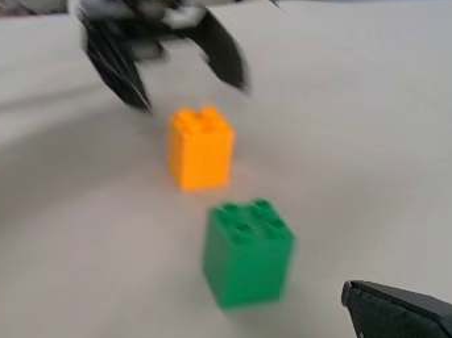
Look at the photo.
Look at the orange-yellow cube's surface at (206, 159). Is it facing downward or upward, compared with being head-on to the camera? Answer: Down.
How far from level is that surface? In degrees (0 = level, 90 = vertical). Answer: 89 deg.
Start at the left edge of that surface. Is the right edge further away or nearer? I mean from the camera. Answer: Further away.
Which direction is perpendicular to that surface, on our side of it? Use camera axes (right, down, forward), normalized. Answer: [0.35, 0.51, -0.79]
